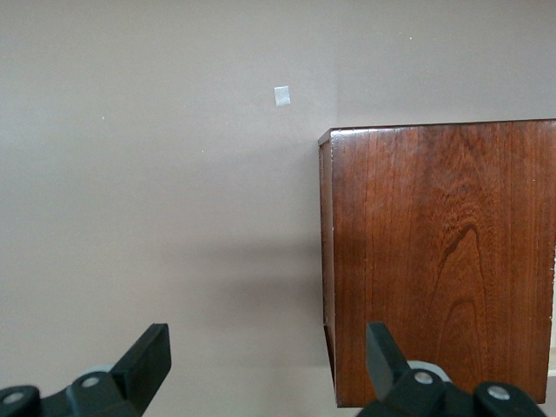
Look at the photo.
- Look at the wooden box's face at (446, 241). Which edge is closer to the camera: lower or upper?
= the upper edge
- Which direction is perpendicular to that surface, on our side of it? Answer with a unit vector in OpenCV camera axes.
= [-0.03, 0.14, -0.99]
